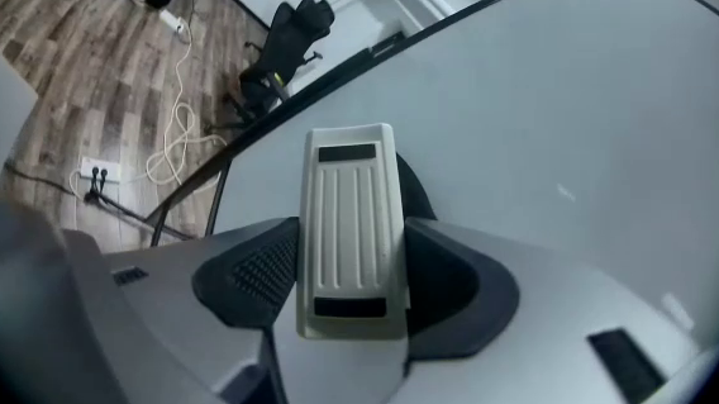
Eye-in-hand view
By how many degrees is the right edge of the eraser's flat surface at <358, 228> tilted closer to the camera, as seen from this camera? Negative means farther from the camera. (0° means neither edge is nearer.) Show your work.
Normal (right, down, forward): (-0.12, -0.10, -0.99)
Result: 7
